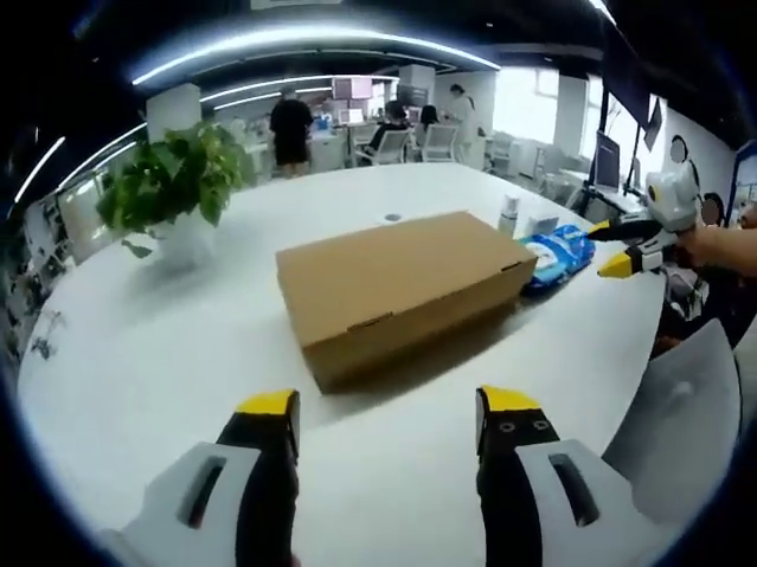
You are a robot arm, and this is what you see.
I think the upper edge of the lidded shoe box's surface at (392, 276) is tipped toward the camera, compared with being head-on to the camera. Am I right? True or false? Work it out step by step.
Normal (right, down, forward): (-0.02, -0.77, -0.64)
Result: false
